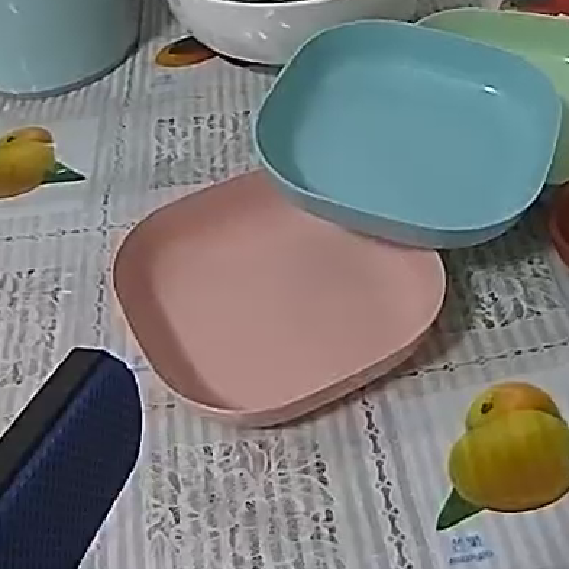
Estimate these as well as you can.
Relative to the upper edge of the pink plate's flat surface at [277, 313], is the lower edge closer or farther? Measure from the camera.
closer

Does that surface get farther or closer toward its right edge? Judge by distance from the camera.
closer

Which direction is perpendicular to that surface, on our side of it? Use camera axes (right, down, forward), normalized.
(-0.20, -0.63, -0.75)

